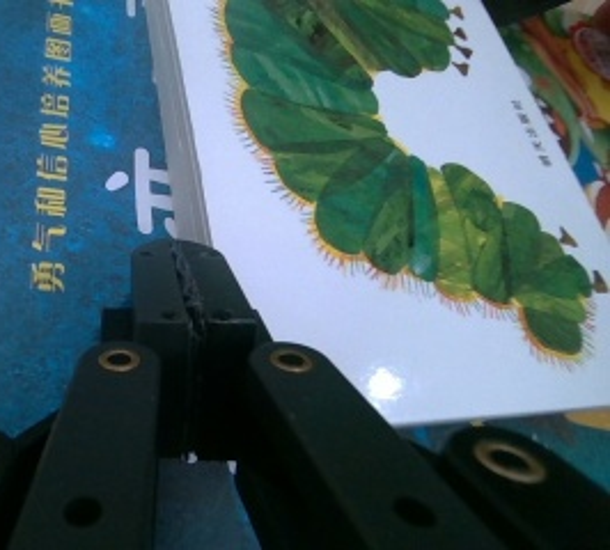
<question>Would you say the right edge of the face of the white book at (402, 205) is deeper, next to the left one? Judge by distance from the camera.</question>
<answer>yep</answer>
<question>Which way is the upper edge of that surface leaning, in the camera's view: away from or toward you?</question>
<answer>away</answer>
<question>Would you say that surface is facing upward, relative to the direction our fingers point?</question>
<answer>yep</answer>
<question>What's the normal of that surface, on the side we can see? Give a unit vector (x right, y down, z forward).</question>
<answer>x=0.53, y=-0.38, z=-0.75</answer>
